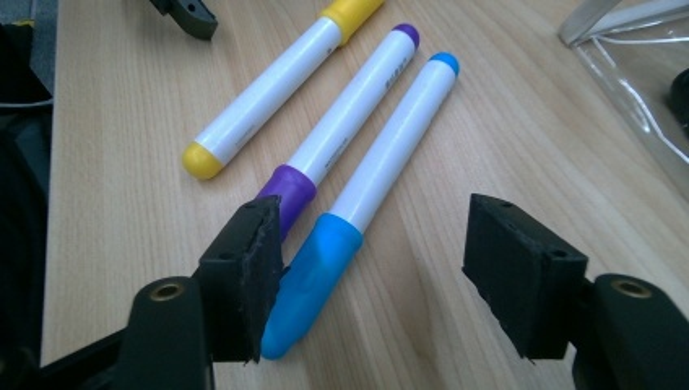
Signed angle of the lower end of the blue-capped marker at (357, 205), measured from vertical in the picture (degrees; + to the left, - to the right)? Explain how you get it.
Ends: lower (263, 356); upper (450, 54)
Result: 32
